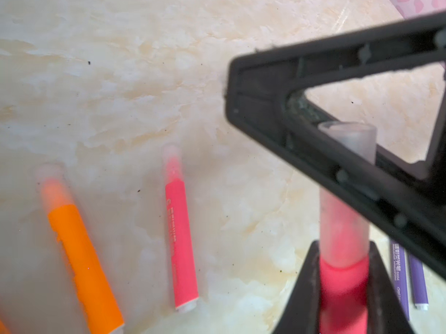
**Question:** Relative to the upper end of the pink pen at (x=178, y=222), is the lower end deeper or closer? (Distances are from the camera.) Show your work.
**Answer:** Ends: lower (x=187, y=311); upper (x=170, y=144)
Axis, upper to lower (right, down, forward): x=0.20, y=0.88, z=-0.42
Result: Closer.

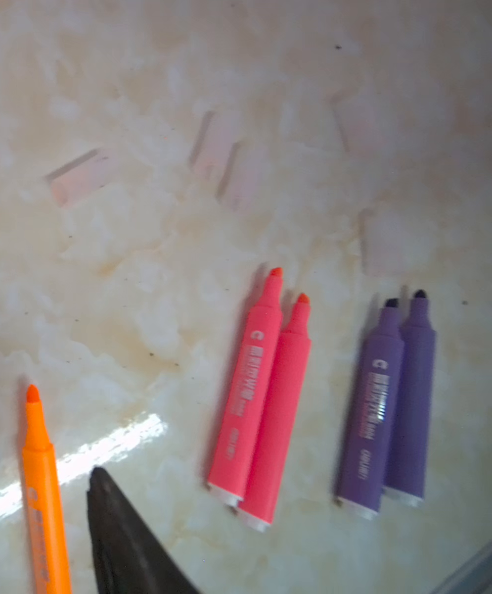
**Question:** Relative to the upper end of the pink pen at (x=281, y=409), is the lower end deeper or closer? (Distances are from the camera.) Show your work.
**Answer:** Ends: lower (x=256, y=529); upper (x=305, y=294)
Axis, upper to lower (right, down, forward): x=-0.19, y=0.87, z=-0.45
Result: Closer.

